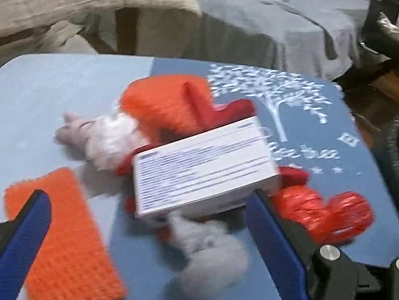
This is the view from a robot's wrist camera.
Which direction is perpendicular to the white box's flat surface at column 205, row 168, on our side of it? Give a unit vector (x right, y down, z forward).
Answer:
x=-0.22, y=-0.51, z=-0.83
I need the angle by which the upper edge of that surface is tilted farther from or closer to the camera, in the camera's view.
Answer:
farther by 28 deg
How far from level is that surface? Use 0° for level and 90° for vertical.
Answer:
25 deg
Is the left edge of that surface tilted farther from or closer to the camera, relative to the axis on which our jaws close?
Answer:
farther
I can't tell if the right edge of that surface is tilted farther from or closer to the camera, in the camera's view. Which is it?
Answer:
closer
